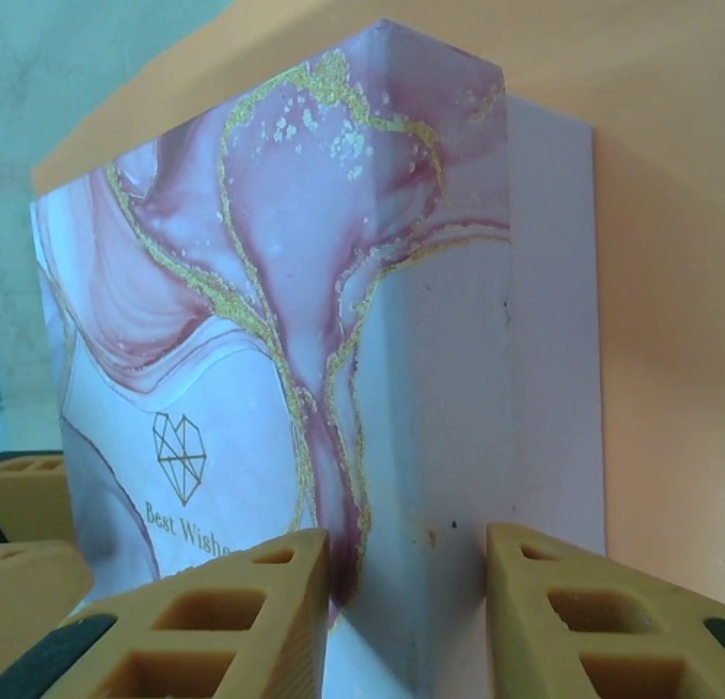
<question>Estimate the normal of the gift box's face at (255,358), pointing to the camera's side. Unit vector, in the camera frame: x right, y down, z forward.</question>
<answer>[-0.72, 0.15, -0.68]</answer>
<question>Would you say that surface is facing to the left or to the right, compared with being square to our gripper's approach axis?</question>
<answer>left</answer>
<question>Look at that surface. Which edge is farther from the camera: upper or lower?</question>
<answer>lower</answer>
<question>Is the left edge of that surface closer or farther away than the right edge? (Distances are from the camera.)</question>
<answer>farther away</answer>
